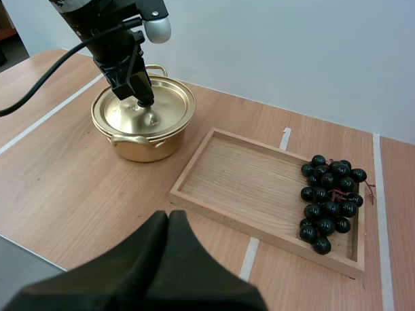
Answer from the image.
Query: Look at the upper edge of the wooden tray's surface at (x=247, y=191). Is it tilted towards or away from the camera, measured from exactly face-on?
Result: Away.
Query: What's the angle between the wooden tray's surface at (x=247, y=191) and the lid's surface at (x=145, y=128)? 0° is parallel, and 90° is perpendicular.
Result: 0°.
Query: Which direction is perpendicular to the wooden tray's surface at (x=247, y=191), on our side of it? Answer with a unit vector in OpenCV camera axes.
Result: x=0.05, y=-0.68, z=-0.73
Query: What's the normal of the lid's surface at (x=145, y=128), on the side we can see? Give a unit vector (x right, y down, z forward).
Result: x=0.05, y=-0.68, z=-0.73
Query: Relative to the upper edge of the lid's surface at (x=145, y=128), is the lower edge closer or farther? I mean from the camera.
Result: Closer.
